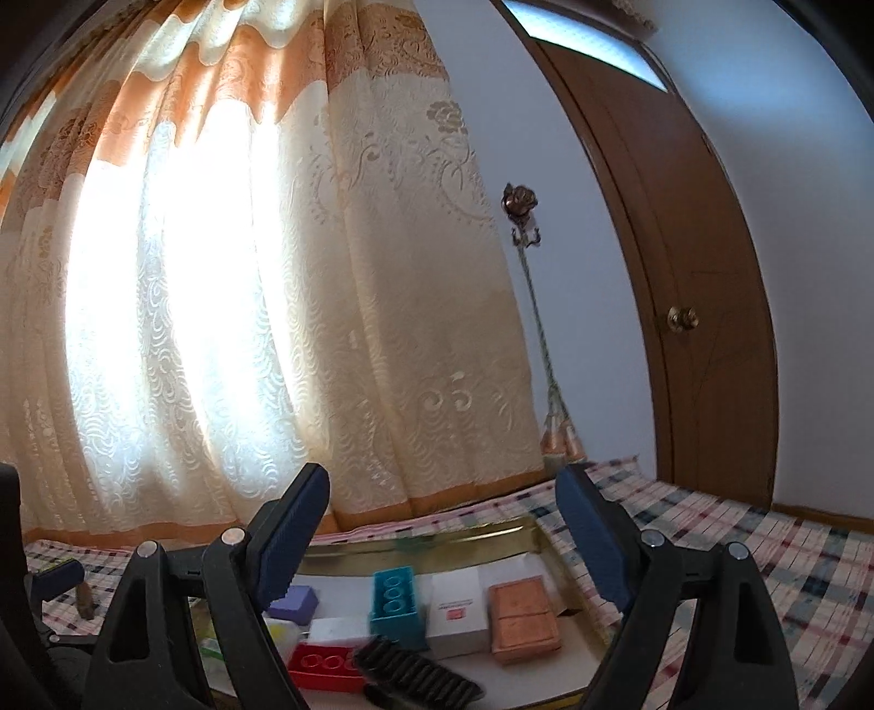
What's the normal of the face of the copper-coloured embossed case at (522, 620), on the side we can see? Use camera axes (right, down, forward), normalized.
x=-0.19, y=-0.98, z=0.02

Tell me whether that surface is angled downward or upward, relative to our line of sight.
Upward

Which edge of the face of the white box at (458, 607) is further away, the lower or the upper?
The upper edge

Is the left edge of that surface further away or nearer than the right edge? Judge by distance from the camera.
Further away

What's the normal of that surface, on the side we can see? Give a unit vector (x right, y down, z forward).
x=-0.21, y=-0.98, z=0.02

